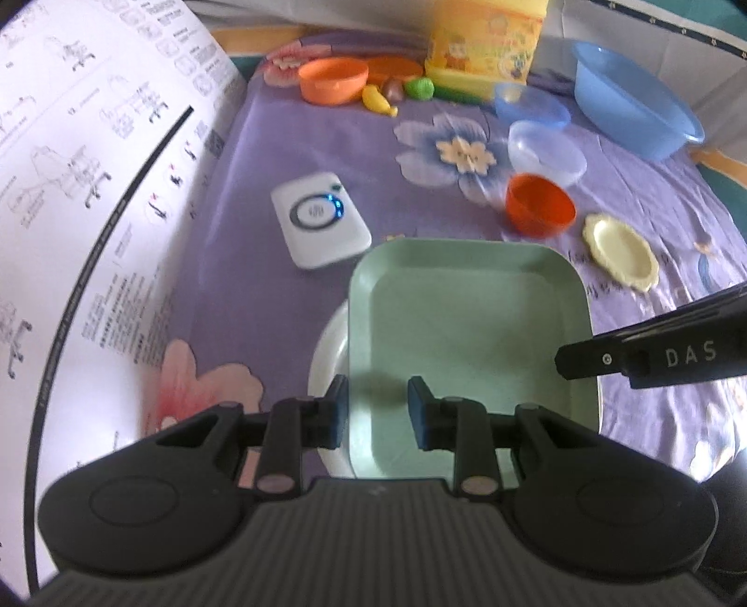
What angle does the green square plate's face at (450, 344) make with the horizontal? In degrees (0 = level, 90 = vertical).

8°

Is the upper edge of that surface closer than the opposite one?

no

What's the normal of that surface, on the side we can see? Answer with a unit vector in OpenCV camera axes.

[0.03, -0.37, -0.93]

